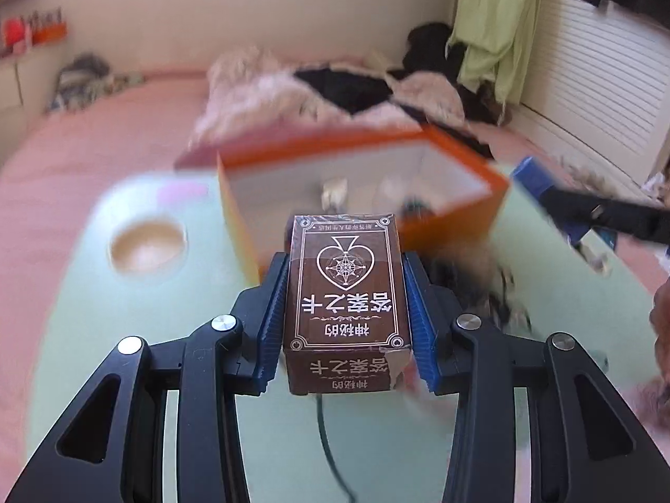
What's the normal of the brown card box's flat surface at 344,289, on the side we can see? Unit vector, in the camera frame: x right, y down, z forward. (-0.03, -0.59, -0.81)
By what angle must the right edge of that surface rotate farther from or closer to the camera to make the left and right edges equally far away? 0°
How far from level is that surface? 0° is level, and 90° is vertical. 11°
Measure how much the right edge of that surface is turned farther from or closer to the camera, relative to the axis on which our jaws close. Closer to the camera by 1°
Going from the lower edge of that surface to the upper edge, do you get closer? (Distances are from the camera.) No
